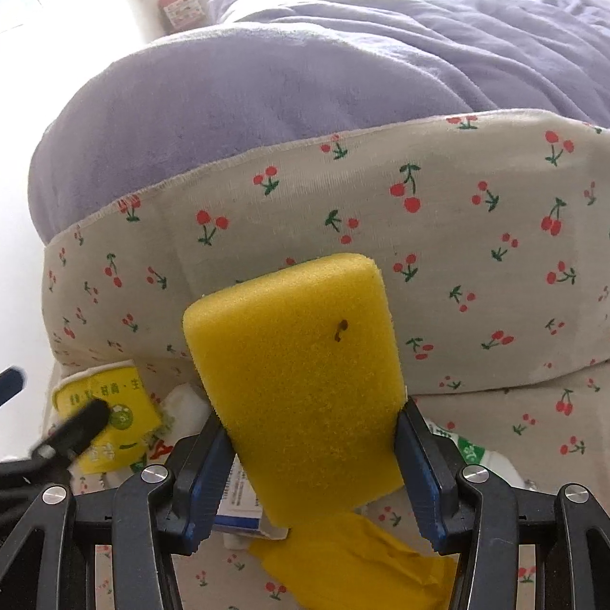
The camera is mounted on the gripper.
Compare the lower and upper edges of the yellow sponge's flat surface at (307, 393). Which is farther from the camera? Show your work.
Normal (right, down, forward): [0.13, 0.16, -0.98]
Result: The lower edge.
